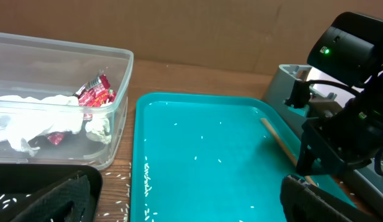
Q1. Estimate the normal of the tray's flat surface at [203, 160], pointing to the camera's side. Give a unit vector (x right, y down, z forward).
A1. [0.18, -0.80, -0.57]

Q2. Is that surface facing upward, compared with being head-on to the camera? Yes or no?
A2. Yes

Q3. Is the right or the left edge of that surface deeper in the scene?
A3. Right

